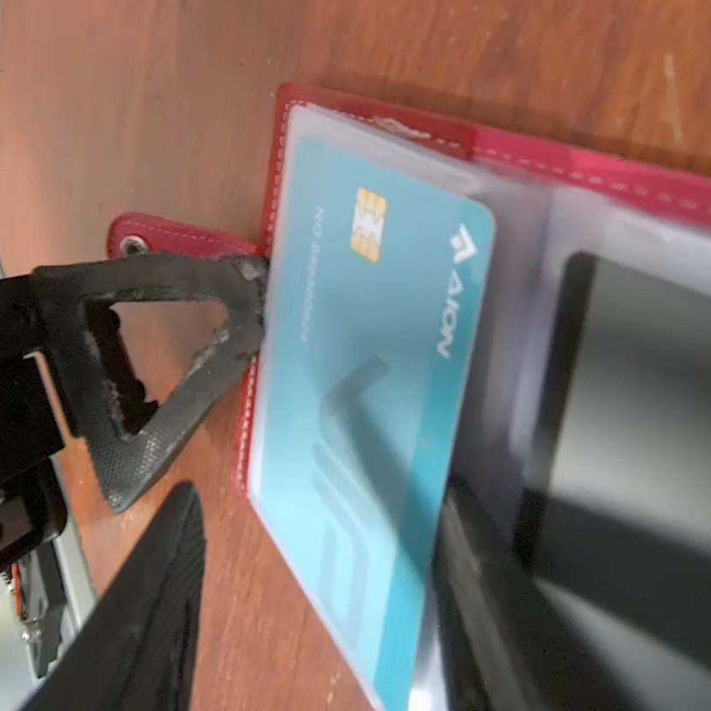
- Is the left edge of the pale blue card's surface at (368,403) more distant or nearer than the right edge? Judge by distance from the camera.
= more distant
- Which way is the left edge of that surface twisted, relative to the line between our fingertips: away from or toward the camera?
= away
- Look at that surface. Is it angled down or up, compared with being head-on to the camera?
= down
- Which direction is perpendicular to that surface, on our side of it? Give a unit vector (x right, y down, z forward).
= (-0.80, 0.16, -0.58)
